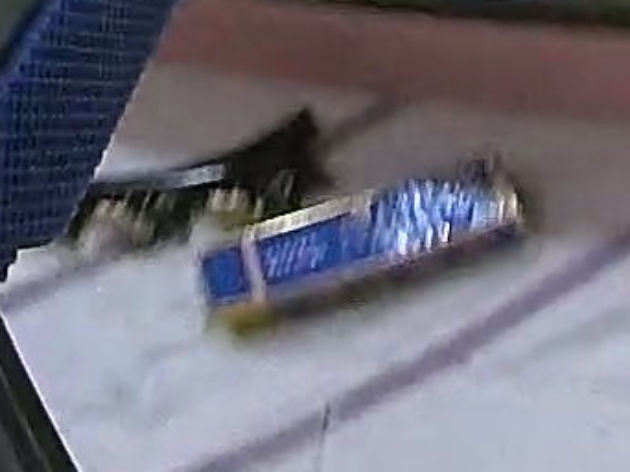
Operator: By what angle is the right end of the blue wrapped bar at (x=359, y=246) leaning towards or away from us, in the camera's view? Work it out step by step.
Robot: Ends: right (x=517, y=189); left (x=199, y=294)
Axis, left to right (right, down, forward): [0.91, -0.34, -0.23]
Result: 12 degrees towards us.
